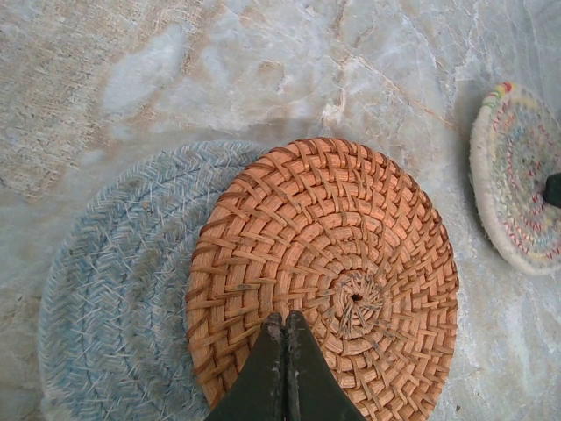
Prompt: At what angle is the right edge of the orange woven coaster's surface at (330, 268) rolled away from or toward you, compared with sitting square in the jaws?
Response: away by 29 degrees

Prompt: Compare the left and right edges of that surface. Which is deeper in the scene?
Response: right

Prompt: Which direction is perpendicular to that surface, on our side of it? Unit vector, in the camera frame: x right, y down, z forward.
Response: x=0.48, y=-0.10, z=-0.87

